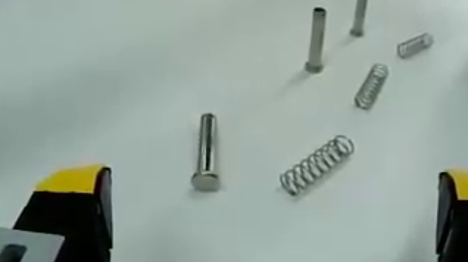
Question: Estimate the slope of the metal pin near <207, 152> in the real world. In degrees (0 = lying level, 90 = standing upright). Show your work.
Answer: Ends: lower <205, 191>; upper <209, 113>
Axis, upper to lower (right, down, forward): [0.01, 0.70, -0.72]
Up: [-0.05, -0.70, -0.72]
Result: 2 deg

